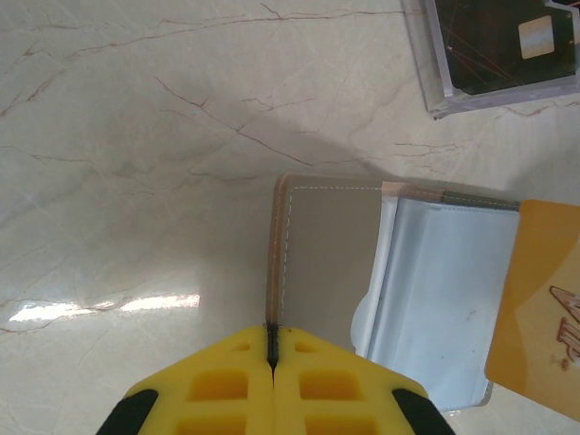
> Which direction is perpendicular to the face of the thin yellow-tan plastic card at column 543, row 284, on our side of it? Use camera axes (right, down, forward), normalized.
[-0.79, 0.04, -0.61]
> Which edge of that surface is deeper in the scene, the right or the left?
the left edge
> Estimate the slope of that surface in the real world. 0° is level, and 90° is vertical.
73 degrees
